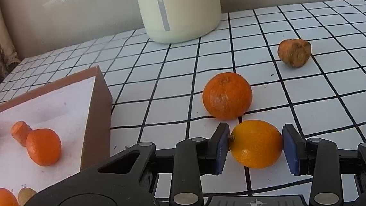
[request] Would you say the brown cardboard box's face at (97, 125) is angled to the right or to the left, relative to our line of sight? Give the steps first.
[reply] Normal (right, down, forward): (0.96, -0.27, 0.03)
Result: right
